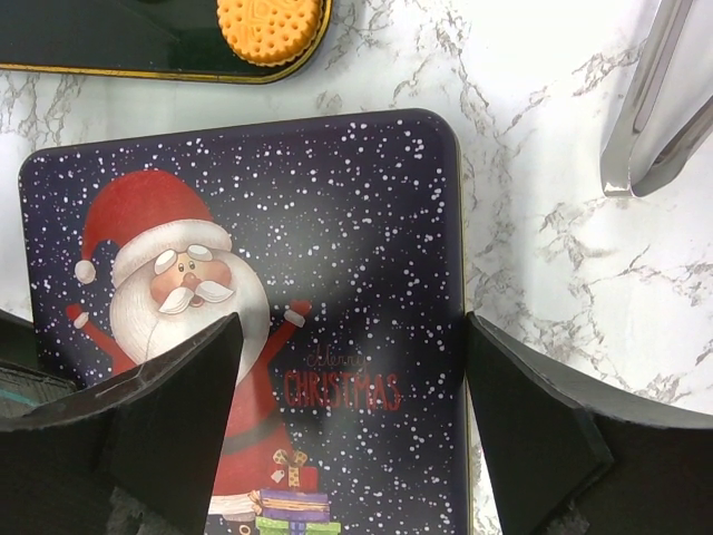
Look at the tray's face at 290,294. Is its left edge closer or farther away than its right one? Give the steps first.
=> Normal (right, down, forward): [-0.20, 0.08, -0.98]
Result: farther away
